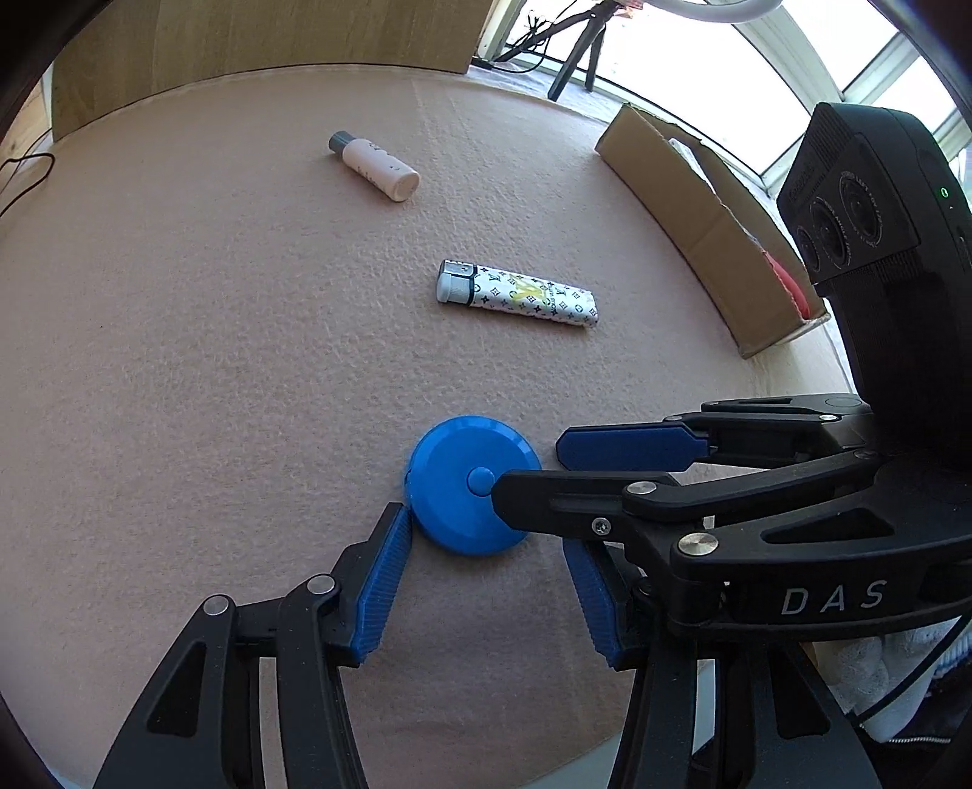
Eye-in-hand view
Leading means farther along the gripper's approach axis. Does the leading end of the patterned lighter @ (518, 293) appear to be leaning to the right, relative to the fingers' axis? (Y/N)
Y
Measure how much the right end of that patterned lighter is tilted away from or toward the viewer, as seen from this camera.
22° away
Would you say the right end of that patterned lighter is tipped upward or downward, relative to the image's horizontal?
down
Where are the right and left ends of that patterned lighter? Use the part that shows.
(599, 311) and (437, 280)
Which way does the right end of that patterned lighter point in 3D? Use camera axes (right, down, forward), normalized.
[0.95, 0.08, 0.31]
